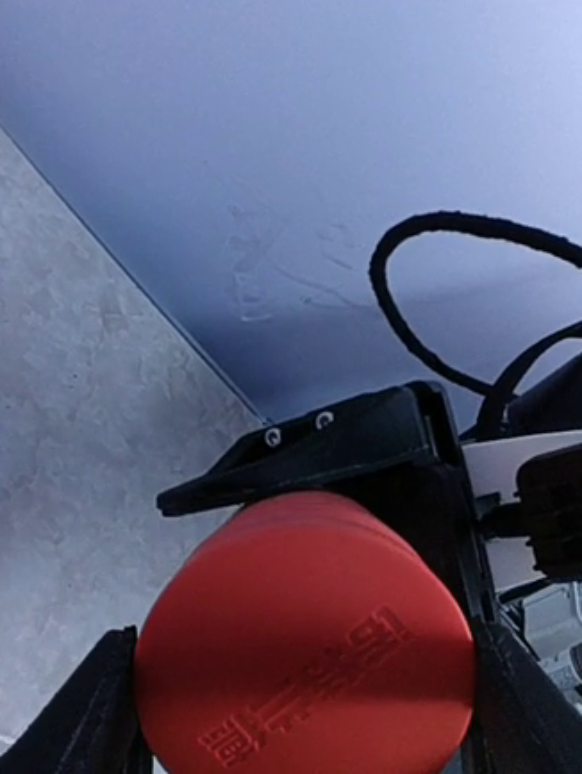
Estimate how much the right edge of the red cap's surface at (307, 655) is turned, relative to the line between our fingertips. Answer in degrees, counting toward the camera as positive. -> 0
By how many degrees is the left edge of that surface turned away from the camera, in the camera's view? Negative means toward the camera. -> 0
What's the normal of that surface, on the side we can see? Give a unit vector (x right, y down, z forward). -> (-0.02, -0.16, -0.99)
